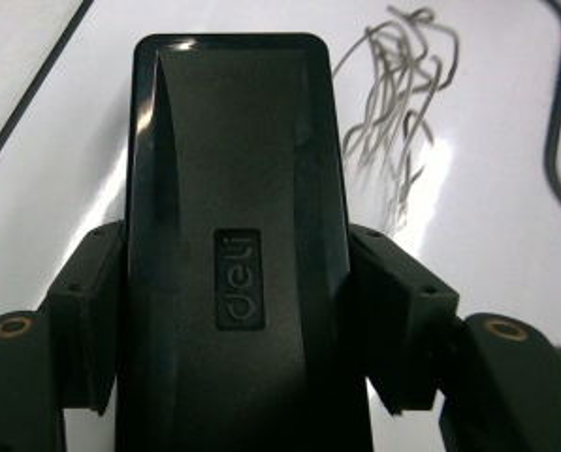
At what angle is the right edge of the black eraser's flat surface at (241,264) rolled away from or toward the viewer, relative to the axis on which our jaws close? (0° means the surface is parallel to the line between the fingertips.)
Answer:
away from the viewer by 1°
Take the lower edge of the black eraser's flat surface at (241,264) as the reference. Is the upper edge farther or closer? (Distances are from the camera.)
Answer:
farther
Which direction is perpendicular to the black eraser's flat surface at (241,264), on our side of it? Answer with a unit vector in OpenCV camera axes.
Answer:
(0.21, -0.28, -0.94)
